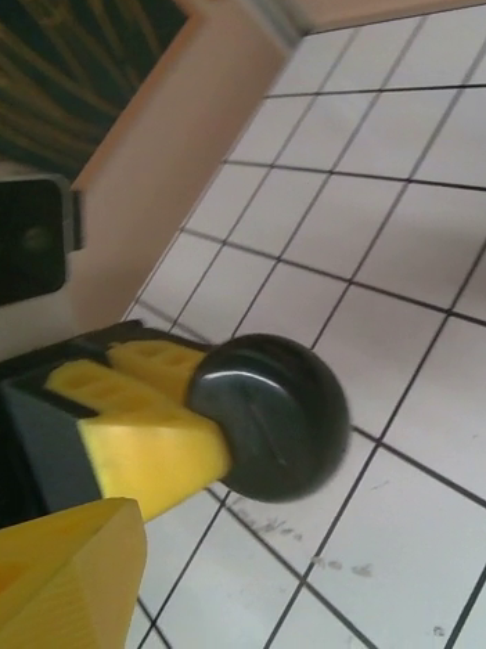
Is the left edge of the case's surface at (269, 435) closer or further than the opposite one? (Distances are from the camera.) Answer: further
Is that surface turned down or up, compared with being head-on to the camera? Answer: down
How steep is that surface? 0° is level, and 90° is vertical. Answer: 46°
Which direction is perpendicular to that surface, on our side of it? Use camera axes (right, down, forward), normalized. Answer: x=-0.52, y=0.29, z=-0.80
